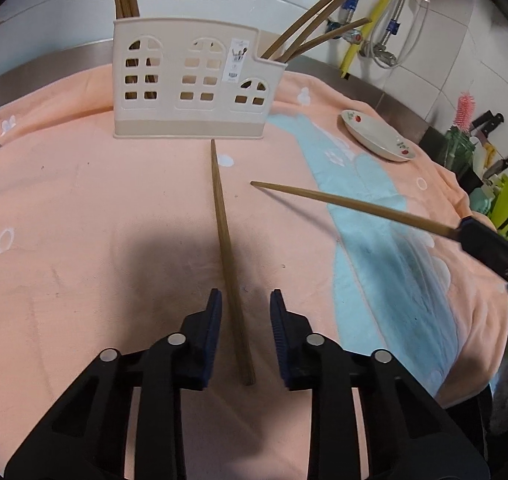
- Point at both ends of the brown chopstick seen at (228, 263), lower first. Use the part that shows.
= (249, 385) and (211, 139)
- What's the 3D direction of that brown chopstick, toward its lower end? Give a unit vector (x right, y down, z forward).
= [0.19, 0.82, -0.55]
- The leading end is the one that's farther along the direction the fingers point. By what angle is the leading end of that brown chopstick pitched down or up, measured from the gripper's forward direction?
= 40° up
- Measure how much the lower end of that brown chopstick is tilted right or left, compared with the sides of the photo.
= 9° right
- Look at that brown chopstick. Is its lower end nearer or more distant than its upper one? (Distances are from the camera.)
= nearer
